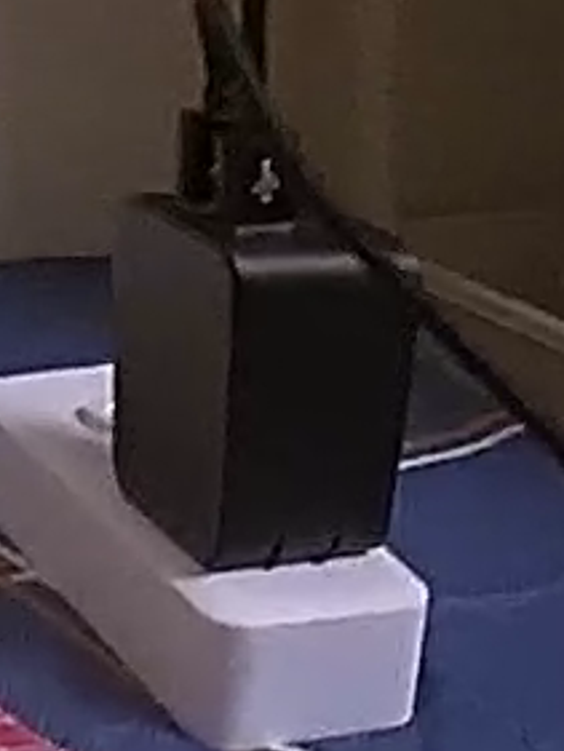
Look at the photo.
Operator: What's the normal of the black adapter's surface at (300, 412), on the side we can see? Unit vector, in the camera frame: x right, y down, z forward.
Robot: x=0.48, y=0.41, z=-0.78
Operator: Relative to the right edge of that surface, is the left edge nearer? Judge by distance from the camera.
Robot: Yes
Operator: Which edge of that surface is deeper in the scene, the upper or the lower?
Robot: Lower
